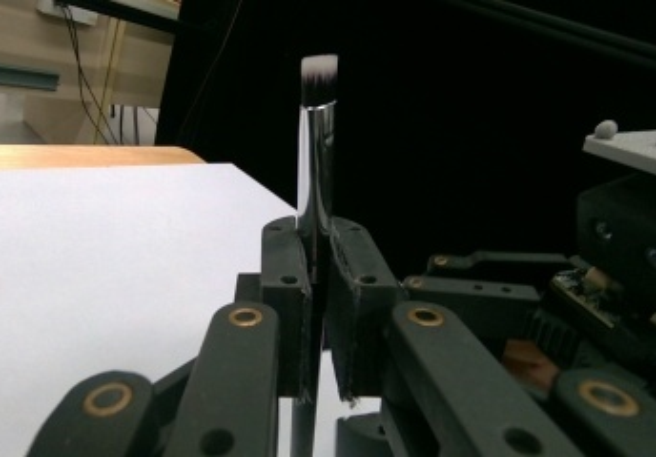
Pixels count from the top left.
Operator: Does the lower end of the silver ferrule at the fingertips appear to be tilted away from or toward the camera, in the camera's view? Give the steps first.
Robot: Ends: lower column 314, row 282; upper column 317, row 102
Axis, upper to lower (right, down, forward): (-0.02, 0.95, 0.31)
Result: away
